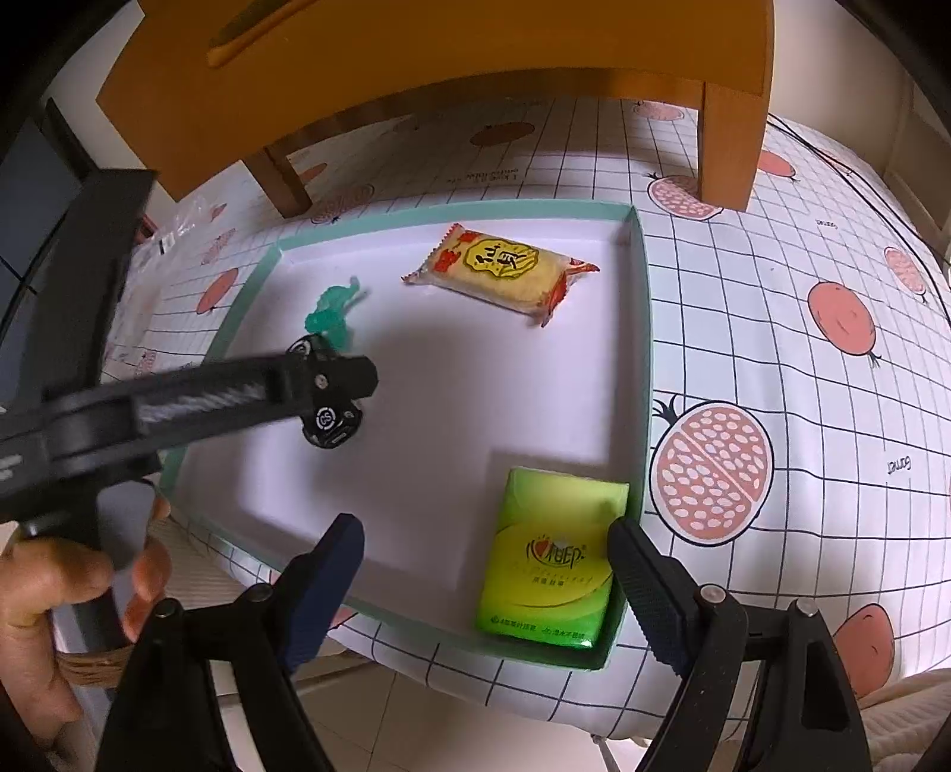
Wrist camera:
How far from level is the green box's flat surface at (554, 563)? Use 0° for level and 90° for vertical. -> 4 degrees
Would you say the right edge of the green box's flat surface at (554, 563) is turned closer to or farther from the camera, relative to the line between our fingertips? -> closer
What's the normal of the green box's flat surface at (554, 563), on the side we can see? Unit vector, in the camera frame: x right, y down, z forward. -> [-0.27, -0.41, -0.87]
